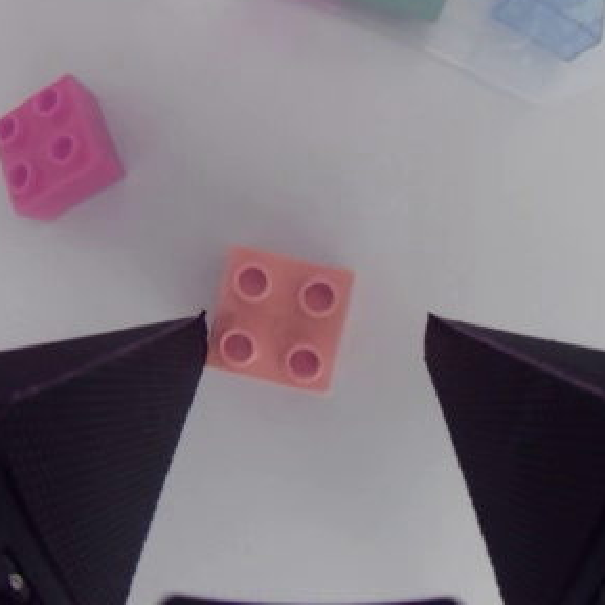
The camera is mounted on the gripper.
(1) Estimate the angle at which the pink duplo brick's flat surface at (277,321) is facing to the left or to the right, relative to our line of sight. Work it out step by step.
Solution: Normal (right, down, forward): [-0.06, 0.05, -1.00]
Result: left by 6 degrees
